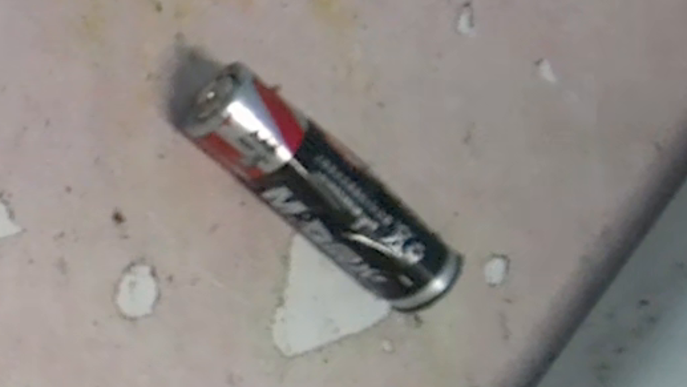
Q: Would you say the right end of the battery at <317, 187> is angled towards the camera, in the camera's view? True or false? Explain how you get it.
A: Ends: right <440, 297>; left <204, 86>
Axis, left to right (right, down, forward): x=0.61, y=0.60, z=0.52
Result: False
